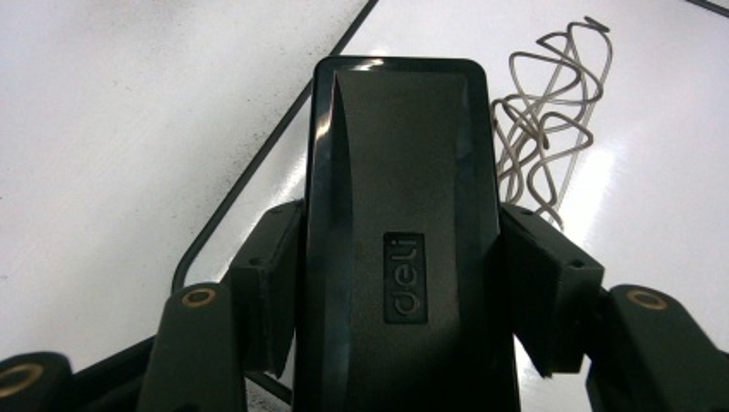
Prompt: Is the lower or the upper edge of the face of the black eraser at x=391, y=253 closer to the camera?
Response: lower

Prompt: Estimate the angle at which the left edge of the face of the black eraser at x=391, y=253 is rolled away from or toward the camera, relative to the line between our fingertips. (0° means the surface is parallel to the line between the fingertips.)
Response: 3° toward

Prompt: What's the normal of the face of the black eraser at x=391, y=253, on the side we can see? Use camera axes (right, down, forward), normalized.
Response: (0.05, -0.30, -0.95)

